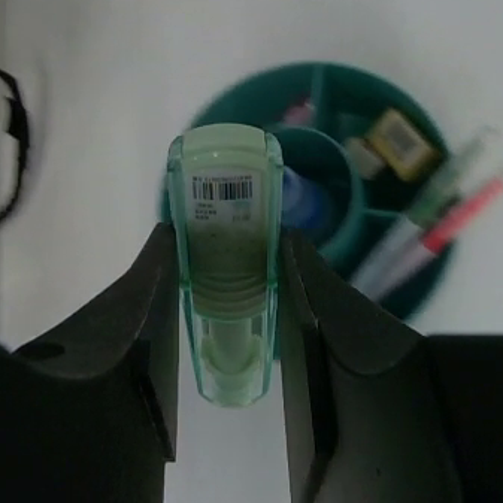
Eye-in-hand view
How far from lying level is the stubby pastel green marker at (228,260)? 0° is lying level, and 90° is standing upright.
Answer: 41°
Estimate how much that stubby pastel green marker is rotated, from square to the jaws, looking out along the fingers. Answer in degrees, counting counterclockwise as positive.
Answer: 1
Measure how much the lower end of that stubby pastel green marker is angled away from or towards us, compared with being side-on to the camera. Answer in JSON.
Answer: {"direction": "away", "degrees": 37}
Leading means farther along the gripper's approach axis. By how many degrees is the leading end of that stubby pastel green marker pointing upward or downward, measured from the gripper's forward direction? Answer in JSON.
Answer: {"direction": "up", "degrees": 66}
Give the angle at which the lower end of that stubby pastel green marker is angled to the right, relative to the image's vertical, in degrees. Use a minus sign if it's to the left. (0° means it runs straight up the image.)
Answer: 2
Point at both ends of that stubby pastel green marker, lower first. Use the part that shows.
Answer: (233,406) and (222,124)
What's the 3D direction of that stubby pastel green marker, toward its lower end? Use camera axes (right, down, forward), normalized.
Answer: [0.01, 0.82, 0.57]
